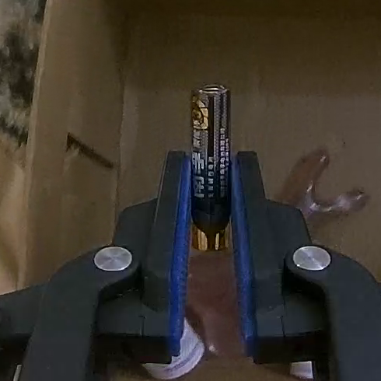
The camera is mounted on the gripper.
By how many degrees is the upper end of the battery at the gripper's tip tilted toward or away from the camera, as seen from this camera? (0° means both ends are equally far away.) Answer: Toward by 6°.
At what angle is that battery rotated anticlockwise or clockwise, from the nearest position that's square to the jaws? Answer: 0°.
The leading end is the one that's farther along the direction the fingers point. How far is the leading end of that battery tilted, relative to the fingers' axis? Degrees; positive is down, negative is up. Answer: -65
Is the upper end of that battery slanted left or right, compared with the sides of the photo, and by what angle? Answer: 0°.
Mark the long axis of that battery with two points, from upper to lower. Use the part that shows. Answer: [210, 85] and [210, 250]
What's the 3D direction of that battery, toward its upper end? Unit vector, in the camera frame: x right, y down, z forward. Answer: x=0.00, y=-0.99, z=-0.15
